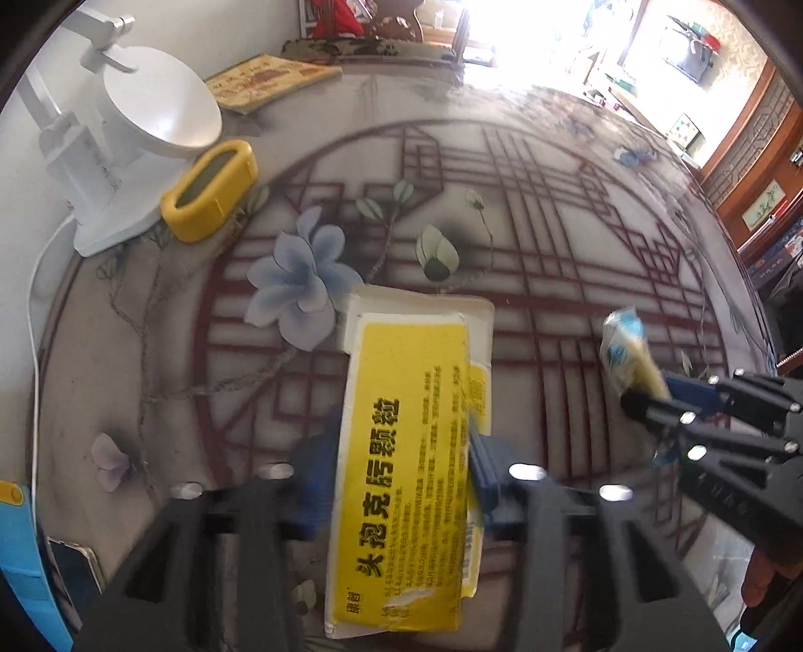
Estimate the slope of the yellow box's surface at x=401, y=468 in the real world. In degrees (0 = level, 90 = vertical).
7 deg

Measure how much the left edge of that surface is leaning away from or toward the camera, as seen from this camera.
3 deg away

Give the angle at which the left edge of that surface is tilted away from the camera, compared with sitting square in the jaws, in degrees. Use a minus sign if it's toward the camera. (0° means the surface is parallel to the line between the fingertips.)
3

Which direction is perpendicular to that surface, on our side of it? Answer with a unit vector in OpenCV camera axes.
x=-0.05, y=-0.44, z=-0.90

